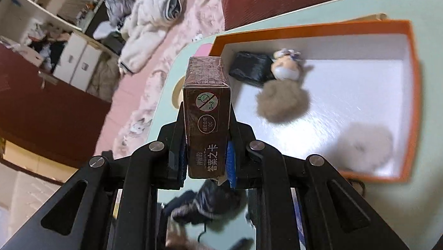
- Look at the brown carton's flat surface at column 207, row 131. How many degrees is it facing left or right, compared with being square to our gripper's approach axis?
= 2 degrees right
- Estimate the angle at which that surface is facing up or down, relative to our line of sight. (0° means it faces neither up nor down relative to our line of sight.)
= 36 degrees down
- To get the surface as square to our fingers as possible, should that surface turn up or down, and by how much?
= 0 degrees
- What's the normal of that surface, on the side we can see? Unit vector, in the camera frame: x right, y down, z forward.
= (0.11, 0.56, -0.82)
